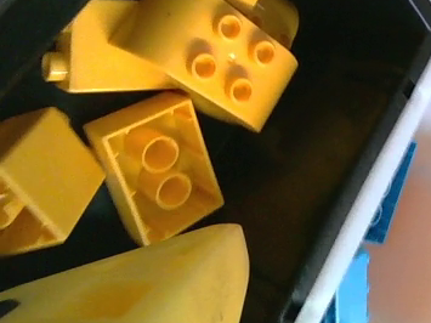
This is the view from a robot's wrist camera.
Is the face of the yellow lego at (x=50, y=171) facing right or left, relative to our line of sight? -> right
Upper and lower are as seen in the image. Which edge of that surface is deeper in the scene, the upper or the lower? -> the upper edge
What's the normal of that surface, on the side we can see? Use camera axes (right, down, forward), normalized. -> (0.86, -0.15, -0.48)
